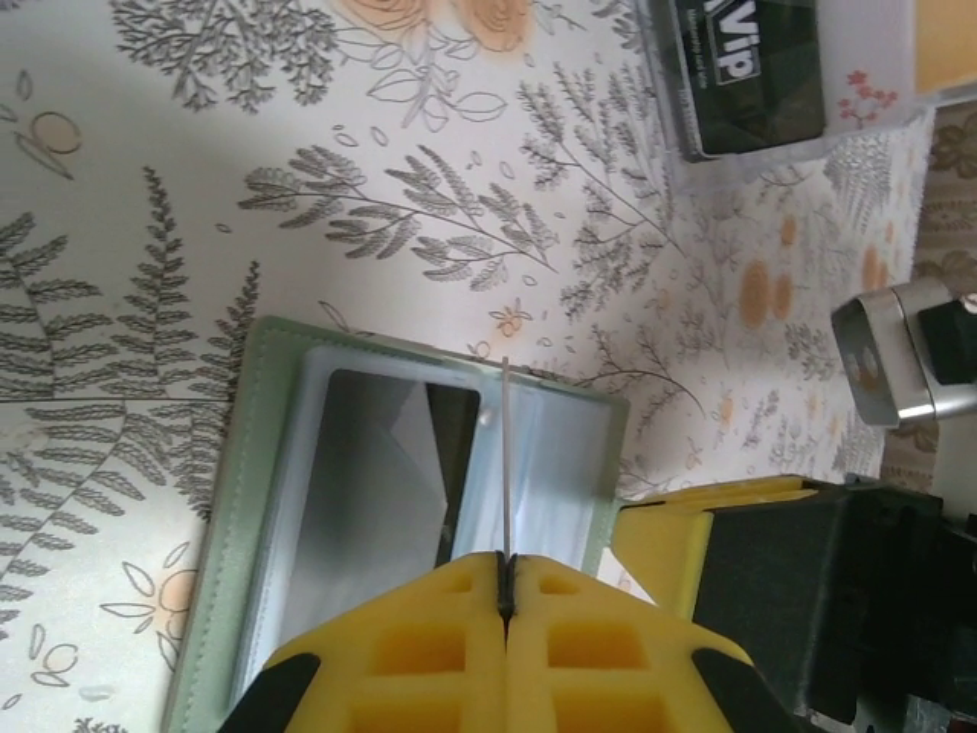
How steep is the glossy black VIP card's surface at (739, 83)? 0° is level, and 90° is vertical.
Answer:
73 degrees
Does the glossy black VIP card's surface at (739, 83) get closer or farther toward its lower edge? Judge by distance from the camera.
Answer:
Farther
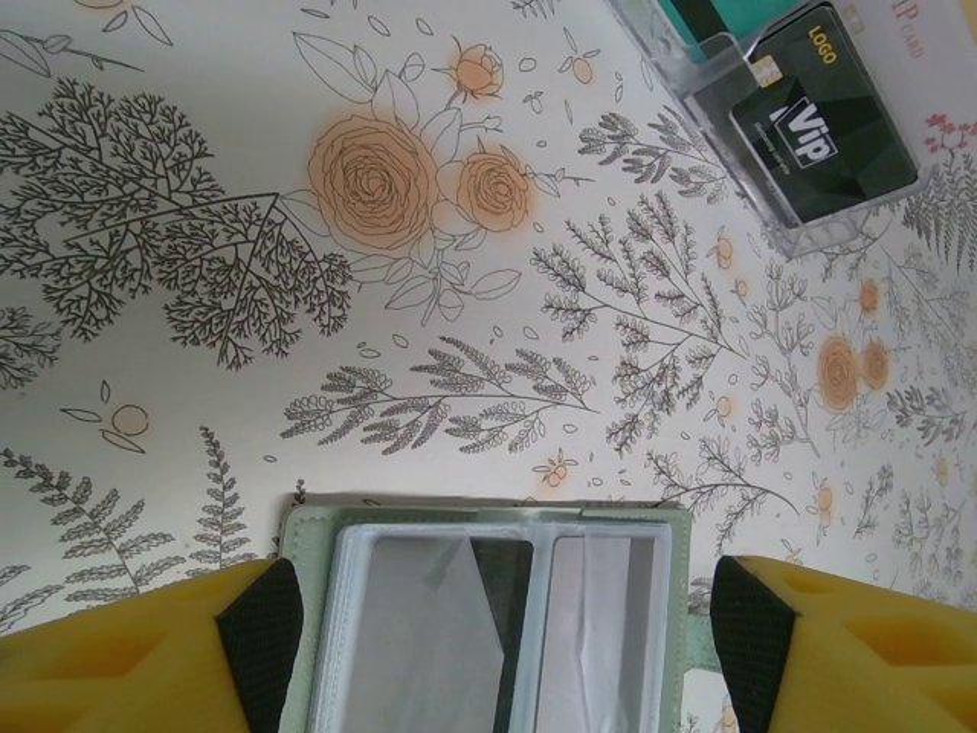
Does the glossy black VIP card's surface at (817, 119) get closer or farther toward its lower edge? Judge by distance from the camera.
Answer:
Farther
